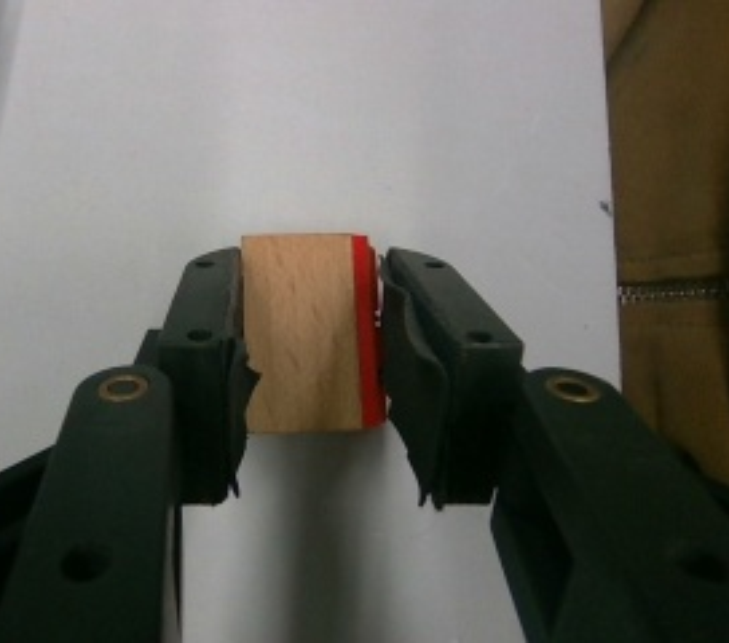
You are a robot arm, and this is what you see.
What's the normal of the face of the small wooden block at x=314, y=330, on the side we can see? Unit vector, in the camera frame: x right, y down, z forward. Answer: [0.19, -0.19, -0.96]
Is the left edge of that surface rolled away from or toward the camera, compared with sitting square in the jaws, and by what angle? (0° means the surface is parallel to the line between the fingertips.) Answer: 2° toward the camera.
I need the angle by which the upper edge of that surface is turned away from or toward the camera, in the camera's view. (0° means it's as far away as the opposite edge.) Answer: 10° away from the camera.
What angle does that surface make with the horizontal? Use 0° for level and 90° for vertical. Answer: 2°.
